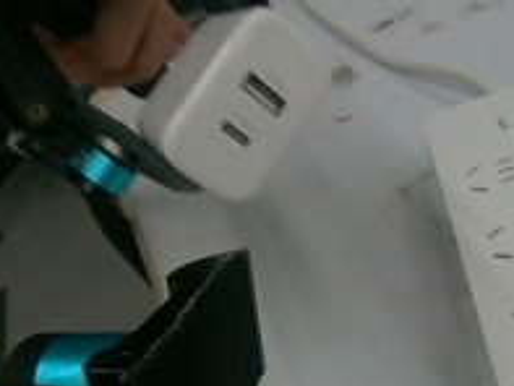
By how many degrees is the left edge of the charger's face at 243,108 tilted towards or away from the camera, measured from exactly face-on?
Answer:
towards the camera by 11 degrees
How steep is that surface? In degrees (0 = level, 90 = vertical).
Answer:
70 degrees
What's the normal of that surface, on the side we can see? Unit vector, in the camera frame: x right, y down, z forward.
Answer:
[0.21, 0.12, -0.97]
